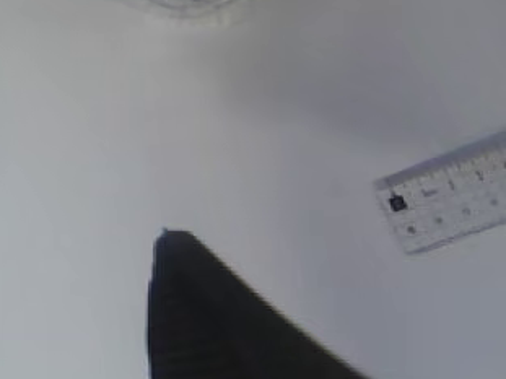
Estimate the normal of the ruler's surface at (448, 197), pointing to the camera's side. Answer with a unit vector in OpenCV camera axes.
[0.01, -0.16, -0.99]
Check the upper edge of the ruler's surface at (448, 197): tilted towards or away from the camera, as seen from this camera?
away
